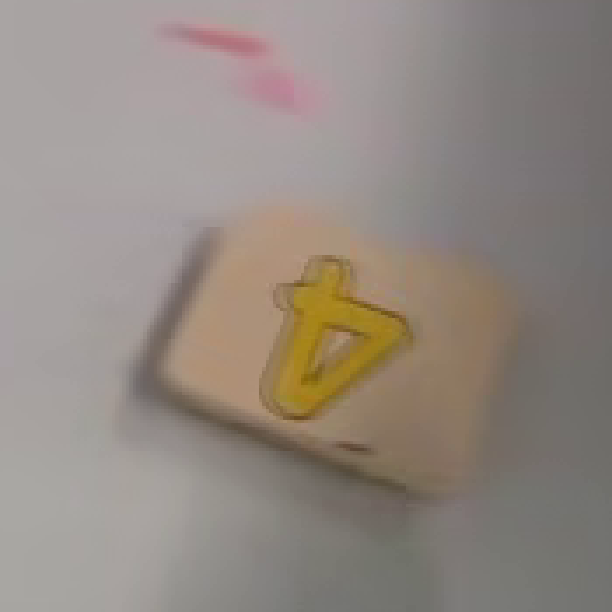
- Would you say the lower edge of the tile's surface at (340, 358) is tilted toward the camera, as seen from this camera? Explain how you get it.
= Normal (right, down, forward): (0.07, -0.52, -0.85)
Result: yes
